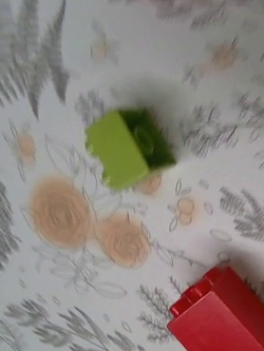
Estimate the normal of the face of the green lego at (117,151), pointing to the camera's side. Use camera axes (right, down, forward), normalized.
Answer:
[-0.43, 0.14, -0.89]
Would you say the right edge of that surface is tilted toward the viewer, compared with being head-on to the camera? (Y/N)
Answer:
Y
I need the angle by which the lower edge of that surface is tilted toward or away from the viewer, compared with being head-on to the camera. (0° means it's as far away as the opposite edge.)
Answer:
6 degrees away from the viewer
